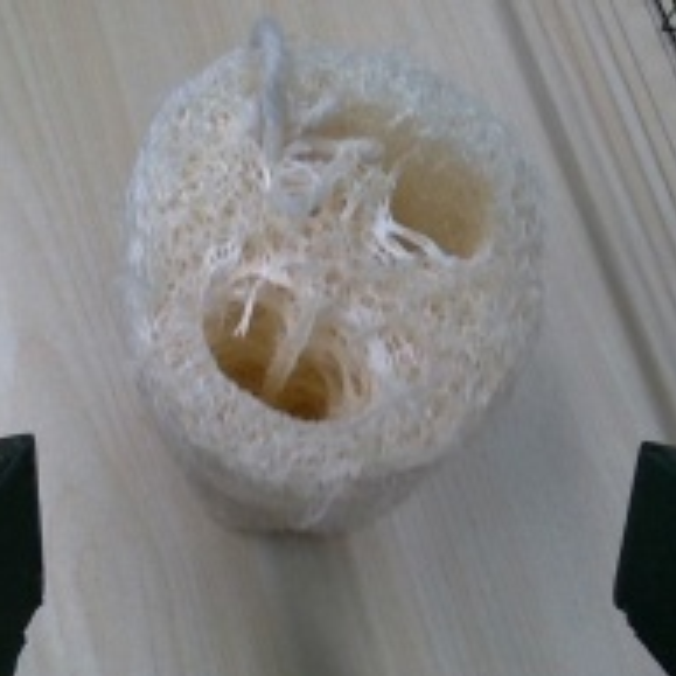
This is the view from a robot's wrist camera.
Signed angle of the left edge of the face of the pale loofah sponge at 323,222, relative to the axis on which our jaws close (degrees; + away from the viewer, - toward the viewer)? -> -8
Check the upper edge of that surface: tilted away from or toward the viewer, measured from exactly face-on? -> away
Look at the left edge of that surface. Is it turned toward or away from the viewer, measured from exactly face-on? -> toward
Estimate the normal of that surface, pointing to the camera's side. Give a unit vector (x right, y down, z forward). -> [0.25, -0.17, -0.96]
